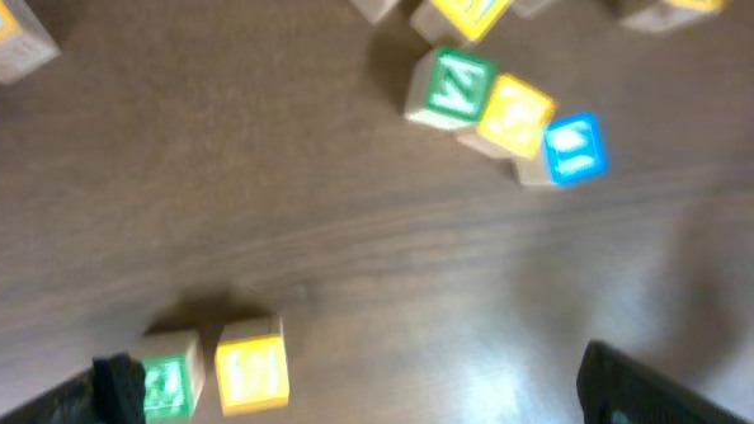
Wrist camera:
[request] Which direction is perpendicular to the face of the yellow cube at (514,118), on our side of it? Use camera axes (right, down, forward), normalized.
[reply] [0.23, 0.09, -0.97]
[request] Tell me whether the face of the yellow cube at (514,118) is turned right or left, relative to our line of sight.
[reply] Right.
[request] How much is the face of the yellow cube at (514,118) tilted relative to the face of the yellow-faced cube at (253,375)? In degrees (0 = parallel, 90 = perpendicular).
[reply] 1°.
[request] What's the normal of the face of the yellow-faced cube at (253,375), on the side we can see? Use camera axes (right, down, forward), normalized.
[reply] [0.22, 0.07, -0.97]
